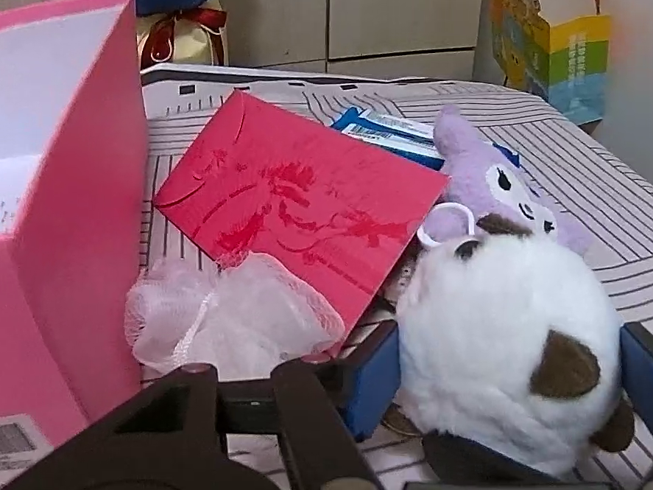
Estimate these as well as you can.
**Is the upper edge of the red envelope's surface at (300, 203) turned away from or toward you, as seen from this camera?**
Away from me

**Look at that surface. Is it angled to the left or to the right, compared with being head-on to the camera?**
To the left

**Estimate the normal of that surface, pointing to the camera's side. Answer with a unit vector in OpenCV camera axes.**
(-0.49, -0.41, -0.77)

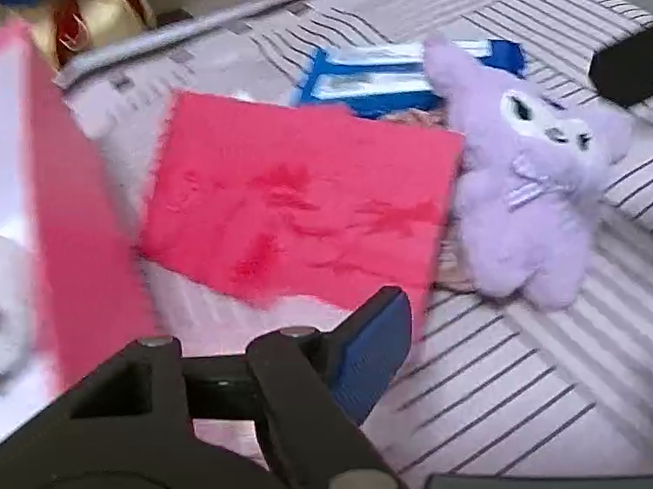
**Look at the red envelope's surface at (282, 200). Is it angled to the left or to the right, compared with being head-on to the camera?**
To the left

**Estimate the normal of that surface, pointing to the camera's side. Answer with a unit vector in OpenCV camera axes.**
(-0.60, -0.09, -0.80)

